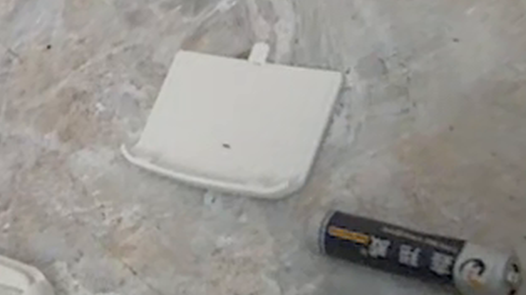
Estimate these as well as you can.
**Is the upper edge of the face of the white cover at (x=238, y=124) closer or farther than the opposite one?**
Farther

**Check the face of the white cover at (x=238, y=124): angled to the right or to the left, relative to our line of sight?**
To the left

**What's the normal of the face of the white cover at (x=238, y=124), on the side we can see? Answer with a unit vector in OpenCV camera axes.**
[-0.40, -0.49, -0.77]

